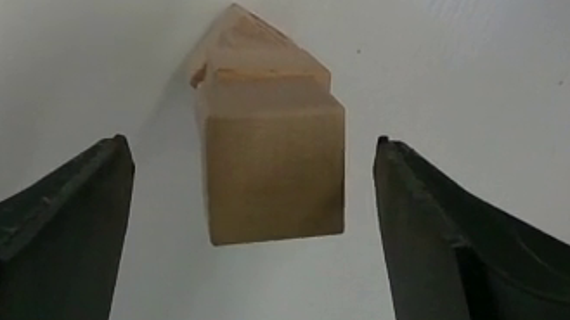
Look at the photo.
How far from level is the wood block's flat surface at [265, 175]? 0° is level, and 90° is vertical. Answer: 2 deg
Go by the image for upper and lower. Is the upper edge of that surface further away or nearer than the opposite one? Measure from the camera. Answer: Nearer
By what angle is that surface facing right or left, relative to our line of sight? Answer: 8 deg right
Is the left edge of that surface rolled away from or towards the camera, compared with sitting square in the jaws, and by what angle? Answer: 8 deg towards the camera
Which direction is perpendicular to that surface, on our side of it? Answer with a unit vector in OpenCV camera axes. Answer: (0.15, 0.32, -0.94)
